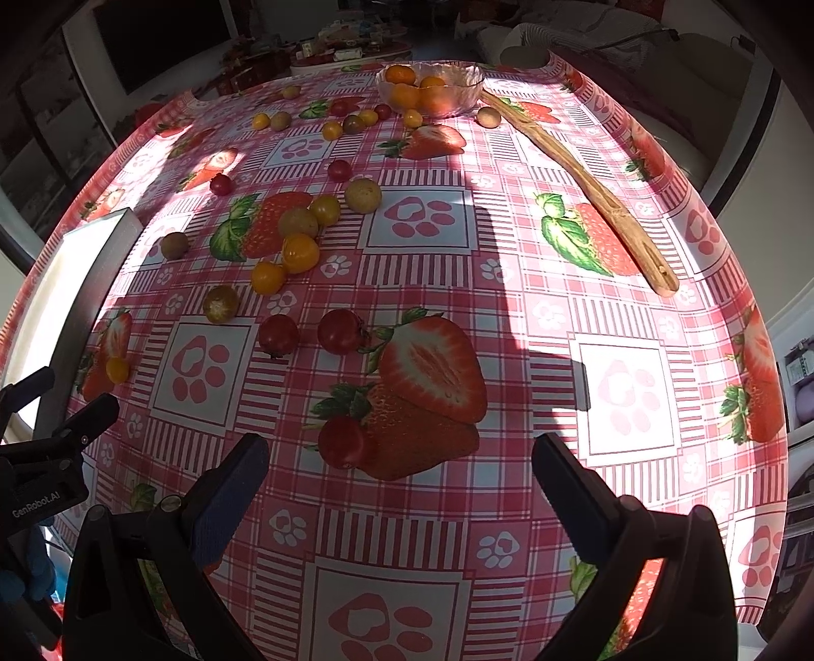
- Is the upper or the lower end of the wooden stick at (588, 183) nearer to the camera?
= the lower end
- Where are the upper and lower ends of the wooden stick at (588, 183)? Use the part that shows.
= (481, 91) and (671, 296)
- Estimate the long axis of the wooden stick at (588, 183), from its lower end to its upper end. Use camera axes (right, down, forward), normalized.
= x=-0.22, y=-0.85, z=0.47
